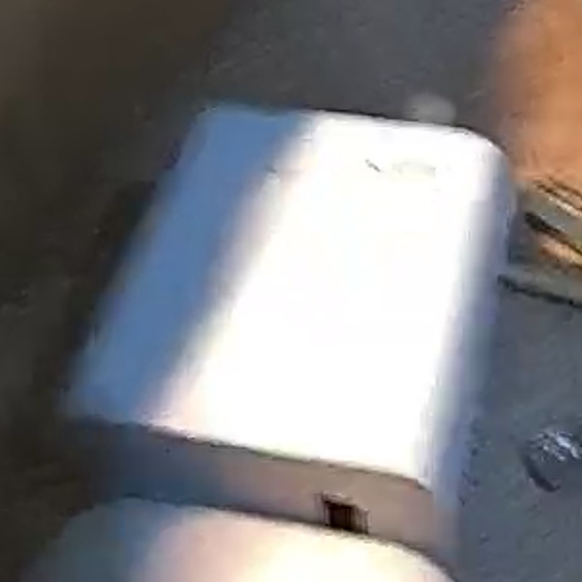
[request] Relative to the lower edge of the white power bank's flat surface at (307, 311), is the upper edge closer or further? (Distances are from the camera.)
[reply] Further
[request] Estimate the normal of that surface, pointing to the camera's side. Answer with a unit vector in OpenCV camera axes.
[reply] (-0.05, -0.68, -0.73)
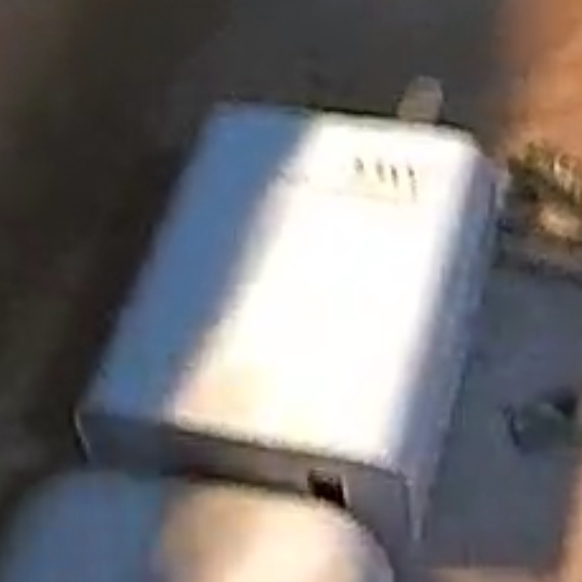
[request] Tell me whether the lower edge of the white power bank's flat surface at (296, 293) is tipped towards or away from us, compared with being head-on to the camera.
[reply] Towards us
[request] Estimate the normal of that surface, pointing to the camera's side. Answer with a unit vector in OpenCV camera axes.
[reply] (-0.09, -0.59, -0.80)
